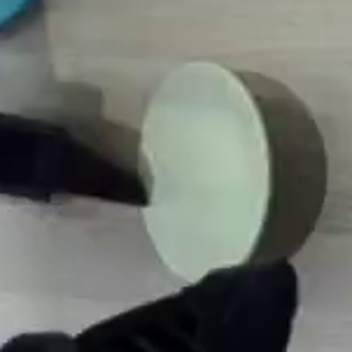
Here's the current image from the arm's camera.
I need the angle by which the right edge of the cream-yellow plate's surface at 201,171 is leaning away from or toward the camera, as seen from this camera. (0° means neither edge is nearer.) 44° toward the camera
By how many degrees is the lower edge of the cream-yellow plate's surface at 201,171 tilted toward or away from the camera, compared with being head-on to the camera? 6° toward the camera
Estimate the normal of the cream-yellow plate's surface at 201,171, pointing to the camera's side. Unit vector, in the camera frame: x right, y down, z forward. (-0.71, -0.07, -0.70)
